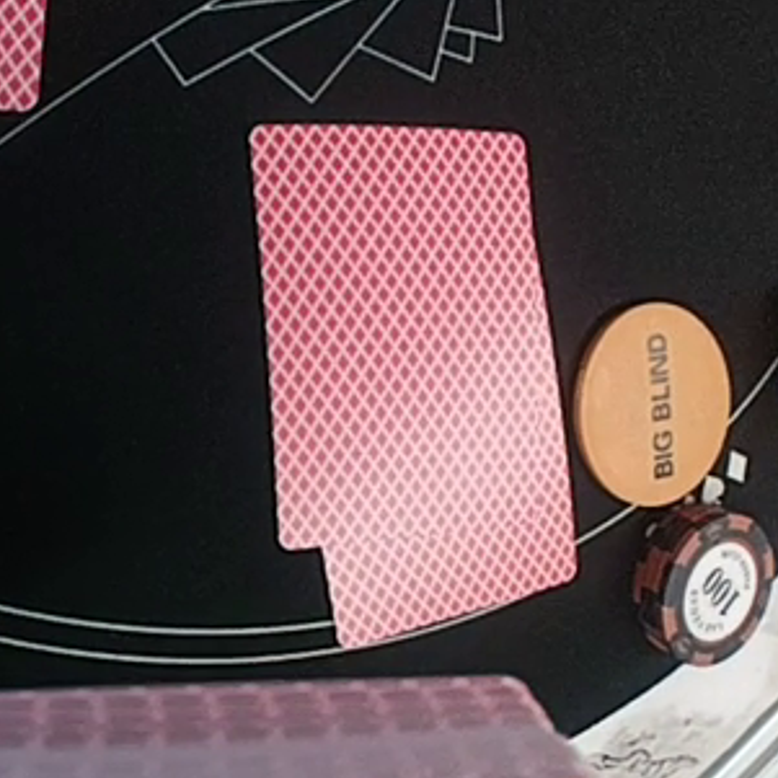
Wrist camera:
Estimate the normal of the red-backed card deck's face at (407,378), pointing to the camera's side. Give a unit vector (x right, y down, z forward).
(0.38, 0.08, -0.92)
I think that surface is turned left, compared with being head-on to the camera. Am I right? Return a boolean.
false
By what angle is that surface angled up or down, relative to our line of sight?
down by 4°
